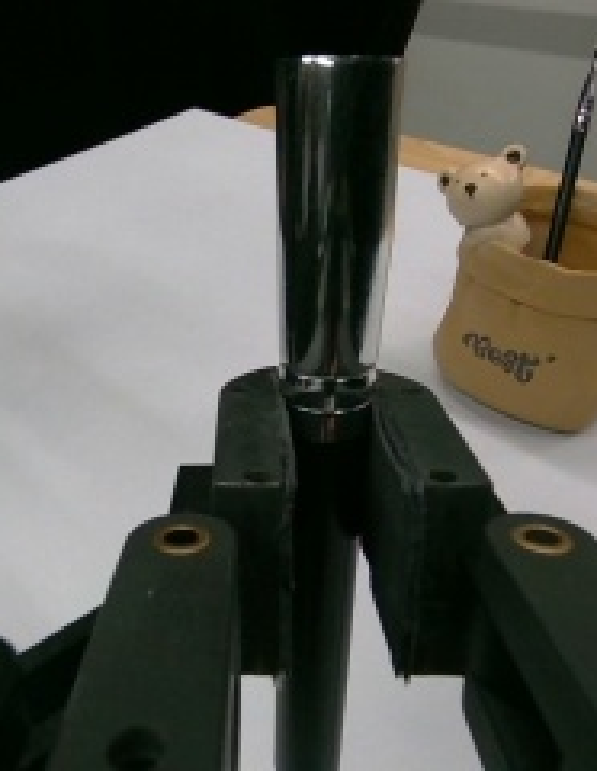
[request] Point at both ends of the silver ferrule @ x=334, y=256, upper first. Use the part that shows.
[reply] x=345, y=56 and x=325, y=439
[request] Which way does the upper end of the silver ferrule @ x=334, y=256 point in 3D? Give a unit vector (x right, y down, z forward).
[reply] [0.03, -0.92, -0.39]
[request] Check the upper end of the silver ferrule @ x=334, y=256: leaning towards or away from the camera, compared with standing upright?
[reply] away
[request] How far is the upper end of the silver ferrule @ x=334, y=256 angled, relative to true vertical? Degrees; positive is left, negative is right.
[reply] -4
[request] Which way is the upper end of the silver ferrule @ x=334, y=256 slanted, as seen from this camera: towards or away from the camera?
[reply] towards
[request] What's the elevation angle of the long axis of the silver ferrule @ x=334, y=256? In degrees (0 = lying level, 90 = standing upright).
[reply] 73°
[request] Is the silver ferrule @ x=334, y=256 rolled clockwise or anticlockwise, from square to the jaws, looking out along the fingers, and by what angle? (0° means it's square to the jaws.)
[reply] 0°
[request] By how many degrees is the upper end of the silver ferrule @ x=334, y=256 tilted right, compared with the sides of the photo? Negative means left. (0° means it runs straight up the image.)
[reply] 3
